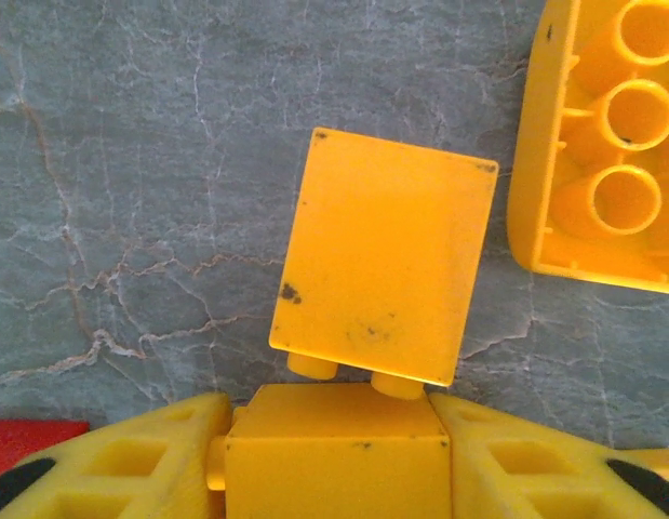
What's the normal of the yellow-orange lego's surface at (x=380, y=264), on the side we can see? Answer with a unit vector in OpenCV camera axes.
x=-0.06, y=0.01, z=-1.00
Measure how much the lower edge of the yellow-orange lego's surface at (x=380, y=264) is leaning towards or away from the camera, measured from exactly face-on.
1° away
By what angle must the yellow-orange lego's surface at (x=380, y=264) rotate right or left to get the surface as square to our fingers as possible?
Turn it 5° right
